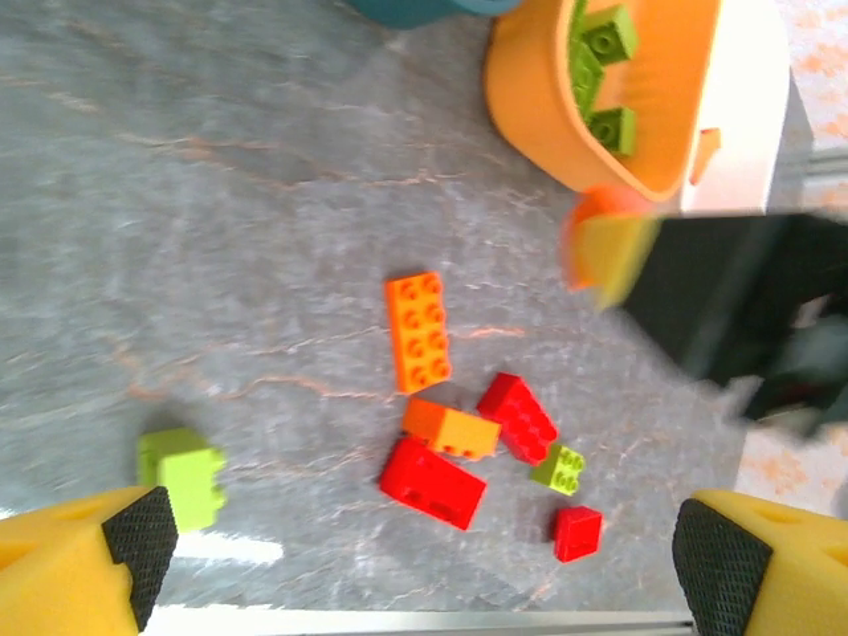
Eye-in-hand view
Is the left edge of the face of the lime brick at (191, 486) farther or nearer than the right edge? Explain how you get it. Normal (right, down, forward): x=0.66, y=0.08, z=-0.74
Result: nearer
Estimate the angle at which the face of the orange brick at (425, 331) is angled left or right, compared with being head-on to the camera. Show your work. Normal (right, down, forward): x=0.62, y=0.09, z=-0.78
Result: right by 39°
